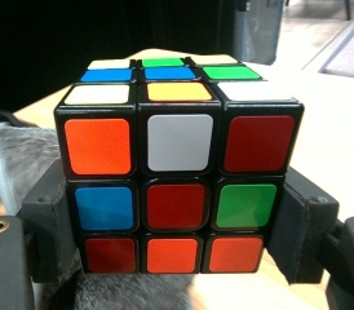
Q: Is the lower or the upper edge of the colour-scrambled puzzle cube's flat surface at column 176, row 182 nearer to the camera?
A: upper
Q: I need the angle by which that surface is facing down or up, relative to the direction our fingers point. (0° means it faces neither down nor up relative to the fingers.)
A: 8° down
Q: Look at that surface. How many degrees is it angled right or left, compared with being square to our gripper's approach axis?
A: 1° right
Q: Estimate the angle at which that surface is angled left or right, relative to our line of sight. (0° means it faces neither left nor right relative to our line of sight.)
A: 9° right
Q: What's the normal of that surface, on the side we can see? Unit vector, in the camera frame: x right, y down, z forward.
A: (0.13, 0.44, -0.89)
